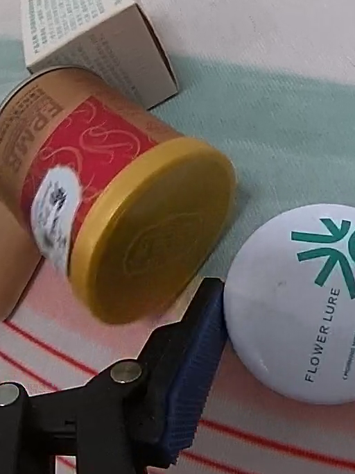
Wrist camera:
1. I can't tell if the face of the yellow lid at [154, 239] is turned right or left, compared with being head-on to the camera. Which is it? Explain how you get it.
Normal (right, down, forward): [0.68, 0.56, -0.47]
Result: Right.
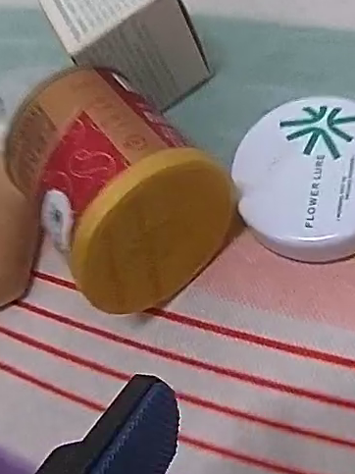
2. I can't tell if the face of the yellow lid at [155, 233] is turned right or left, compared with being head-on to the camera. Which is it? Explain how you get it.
Normal (right, down, forward): [0.55, 0.59, -0.59]
Result: Right.
